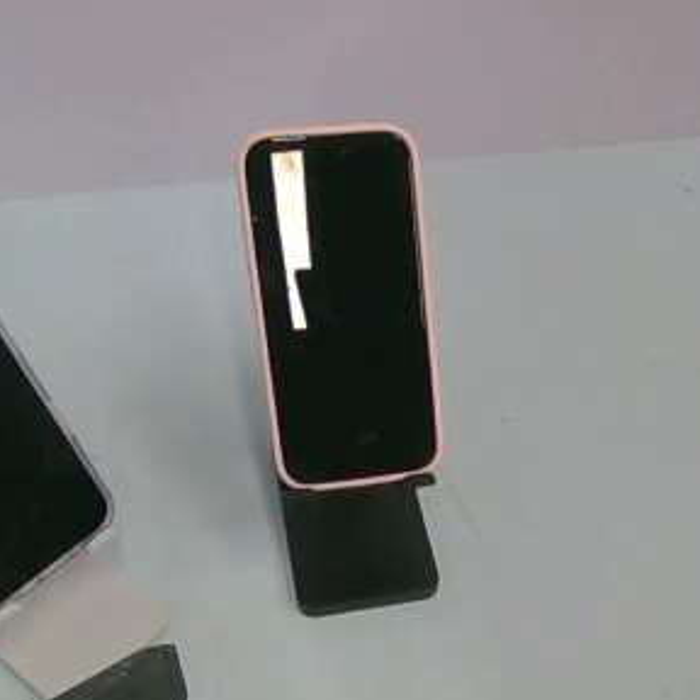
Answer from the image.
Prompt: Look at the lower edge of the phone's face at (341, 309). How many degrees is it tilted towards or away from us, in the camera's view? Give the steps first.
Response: Normal (right, down, forward): [0.10, 0.11, -0.99]
Result: away from us by 4 degrees

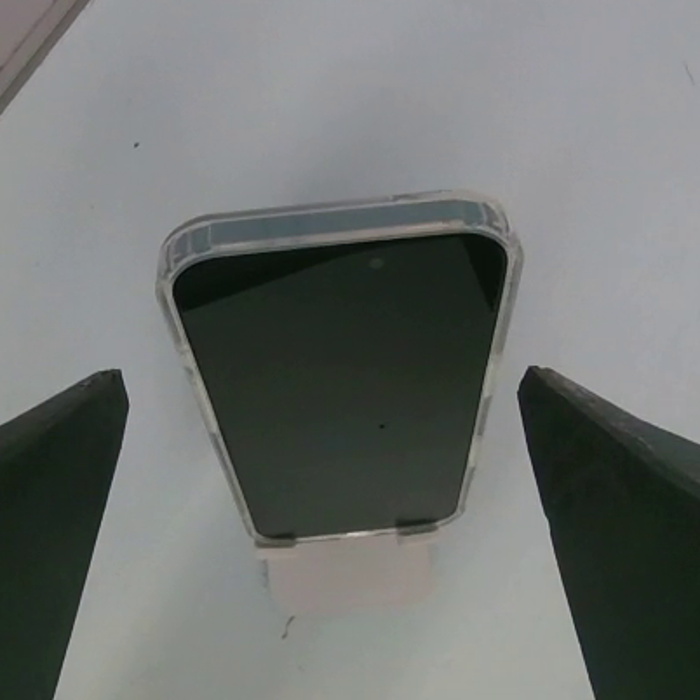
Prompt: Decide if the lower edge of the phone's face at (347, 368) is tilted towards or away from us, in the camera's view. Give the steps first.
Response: Normal (right, down, forward): [0.09, 0.80, -0.59]
Result: away from us

